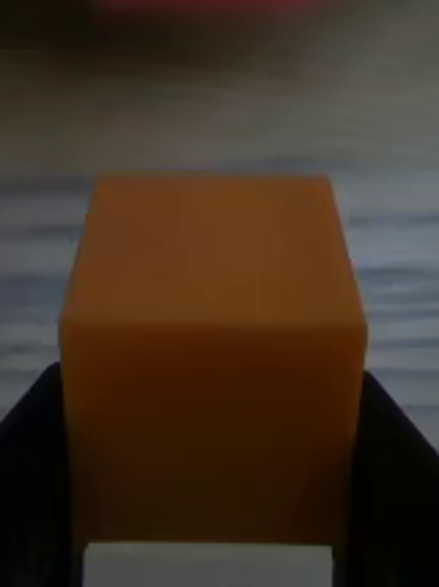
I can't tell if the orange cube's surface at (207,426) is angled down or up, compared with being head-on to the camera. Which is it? Down.
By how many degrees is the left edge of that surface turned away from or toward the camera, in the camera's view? 0°.
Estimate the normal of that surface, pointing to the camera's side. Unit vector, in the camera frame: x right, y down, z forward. (0.01, 0.48, -0.87)
